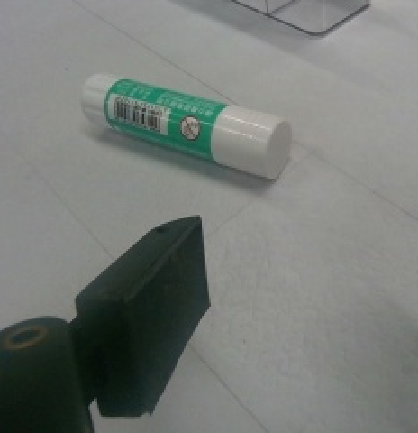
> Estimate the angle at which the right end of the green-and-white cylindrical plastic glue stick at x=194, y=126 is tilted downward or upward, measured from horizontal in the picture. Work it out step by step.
Ends: right x=289, y=153; left x=82, y=94
Result: 16 degrees down
